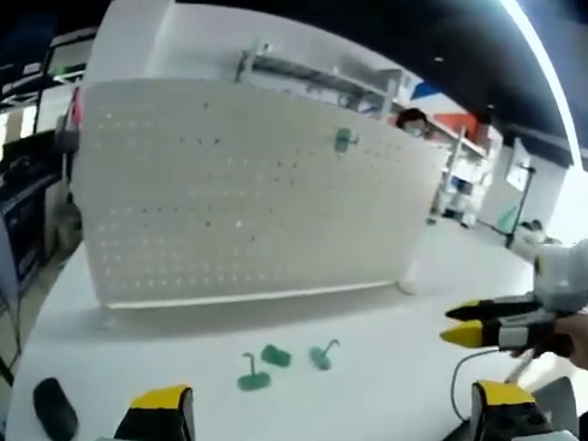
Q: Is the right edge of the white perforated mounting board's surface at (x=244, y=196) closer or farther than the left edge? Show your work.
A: Normal (right, down, forward): (0.36, 0.35, -0.86)
Result: farther
